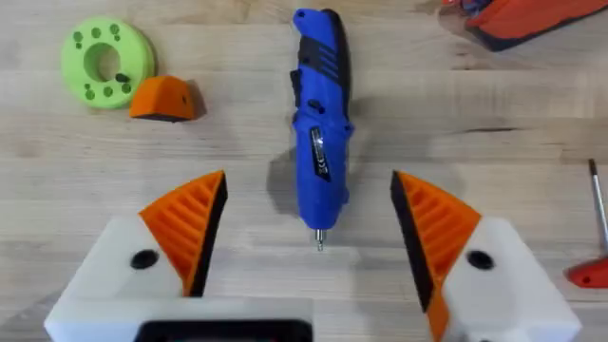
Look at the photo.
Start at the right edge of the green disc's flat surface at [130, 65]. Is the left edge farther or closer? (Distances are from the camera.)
farther
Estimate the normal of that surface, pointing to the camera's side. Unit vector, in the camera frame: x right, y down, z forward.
[-0.09, 0.10, -0.99]
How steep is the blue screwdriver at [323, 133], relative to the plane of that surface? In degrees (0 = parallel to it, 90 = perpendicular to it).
3°
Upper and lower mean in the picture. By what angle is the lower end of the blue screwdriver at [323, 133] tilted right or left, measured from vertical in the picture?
left by 1°
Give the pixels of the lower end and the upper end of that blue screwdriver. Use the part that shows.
[321, 250] and [325, 8]
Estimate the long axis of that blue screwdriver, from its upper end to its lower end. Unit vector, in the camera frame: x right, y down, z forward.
[-0.01, 1.00, 0.05]
